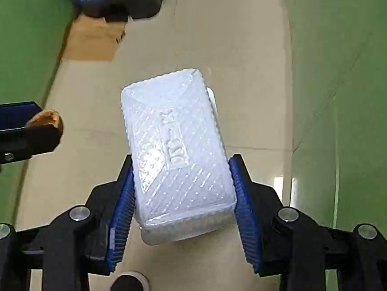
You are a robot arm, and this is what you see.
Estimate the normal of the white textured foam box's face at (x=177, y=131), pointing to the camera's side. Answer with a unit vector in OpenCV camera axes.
x=-0.07, y=-0.32, z=-0.94
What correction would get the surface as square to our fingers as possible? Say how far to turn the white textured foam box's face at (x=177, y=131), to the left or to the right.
turn it to the right by 9°
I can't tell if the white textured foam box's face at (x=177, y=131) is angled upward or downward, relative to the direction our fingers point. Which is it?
upward
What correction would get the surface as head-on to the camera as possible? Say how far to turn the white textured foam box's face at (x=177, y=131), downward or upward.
turn it downward by 22°
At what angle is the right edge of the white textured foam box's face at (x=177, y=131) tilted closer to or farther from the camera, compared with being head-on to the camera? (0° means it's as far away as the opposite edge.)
closer to the camera by 7°
